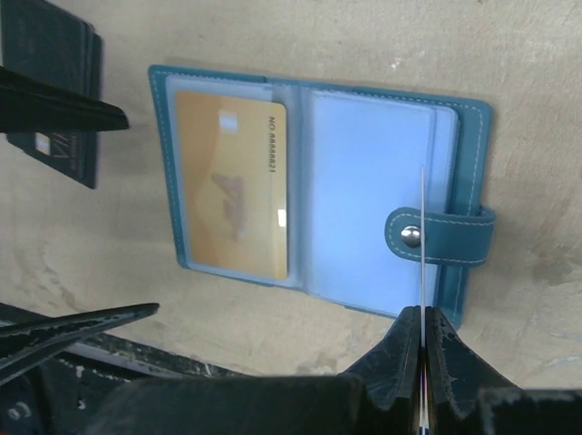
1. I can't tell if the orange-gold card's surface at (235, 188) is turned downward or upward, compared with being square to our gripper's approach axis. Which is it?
up
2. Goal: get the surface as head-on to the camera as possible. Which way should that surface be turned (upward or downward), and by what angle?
turn it up by 16 degrees
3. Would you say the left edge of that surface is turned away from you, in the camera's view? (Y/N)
Y
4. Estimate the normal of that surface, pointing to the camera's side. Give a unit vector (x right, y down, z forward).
x=-0.49, y=0.28, z=-0.83
